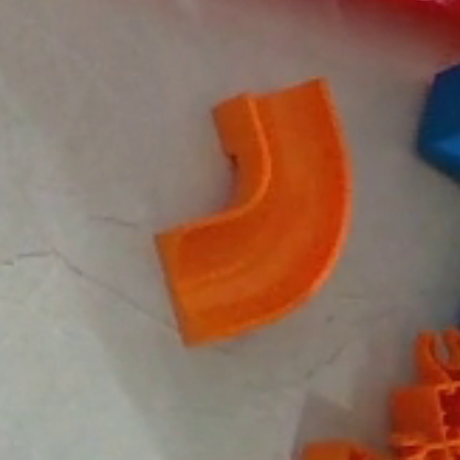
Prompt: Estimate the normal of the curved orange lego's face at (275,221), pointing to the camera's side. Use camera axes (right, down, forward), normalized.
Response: (0.35, -0.23, -0.91)

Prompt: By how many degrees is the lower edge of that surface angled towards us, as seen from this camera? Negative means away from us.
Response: 15

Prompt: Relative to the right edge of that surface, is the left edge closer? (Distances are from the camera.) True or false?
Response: true

